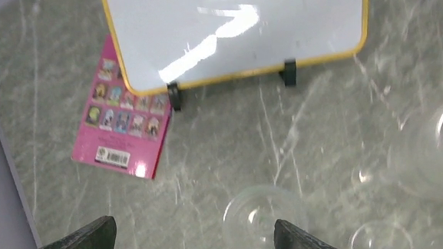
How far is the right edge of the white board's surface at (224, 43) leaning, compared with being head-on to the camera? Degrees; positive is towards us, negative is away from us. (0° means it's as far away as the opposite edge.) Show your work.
Normal (right, down, forward): (0.00, 0.22, -0.97)
Result: 0
